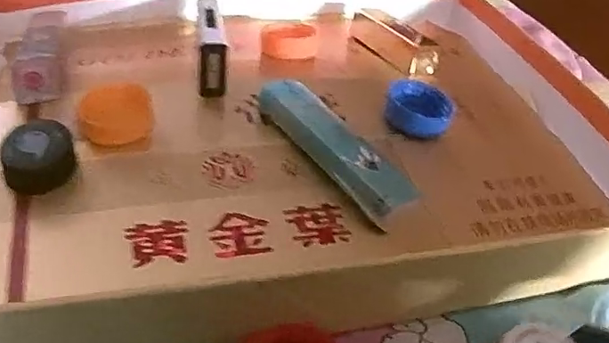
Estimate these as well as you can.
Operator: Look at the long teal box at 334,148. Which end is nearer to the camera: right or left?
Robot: The right end
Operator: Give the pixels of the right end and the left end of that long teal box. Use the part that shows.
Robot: 402,214 and 265,84
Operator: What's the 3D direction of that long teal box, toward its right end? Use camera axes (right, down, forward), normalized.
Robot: (0.59, 0.60, -0.54)
